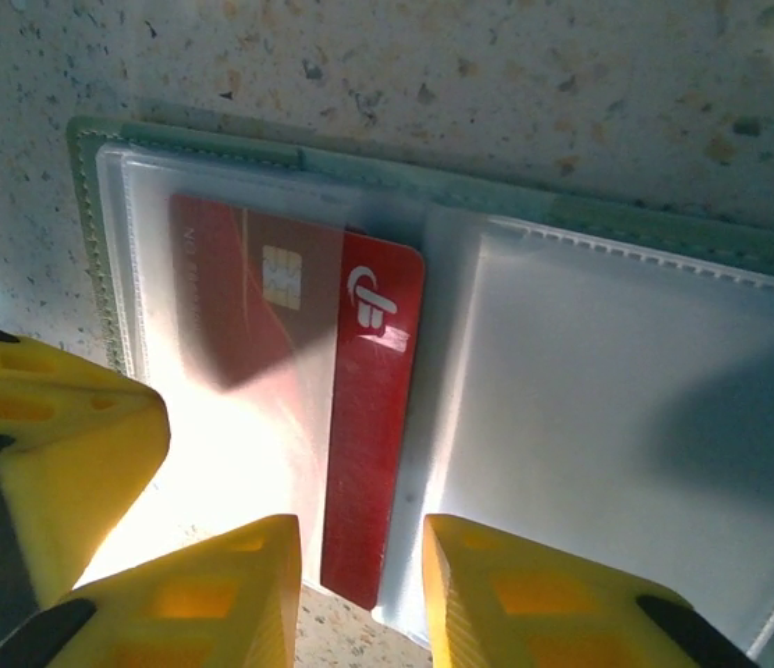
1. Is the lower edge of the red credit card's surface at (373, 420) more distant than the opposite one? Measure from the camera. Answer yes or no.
Yes
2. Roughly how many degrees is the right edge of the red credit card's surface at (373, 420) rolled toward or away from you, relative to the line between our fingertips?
Toward me by 30°
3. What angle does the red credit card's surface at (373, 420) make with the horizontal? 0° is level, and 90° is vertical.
2°
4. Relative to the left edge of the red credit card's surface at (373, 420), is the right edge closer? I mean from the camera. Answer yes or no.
Yes
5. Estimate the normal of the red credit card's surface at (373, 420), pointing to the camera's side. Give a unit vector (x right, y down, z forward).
(-0.45, 0.38, -0.81)
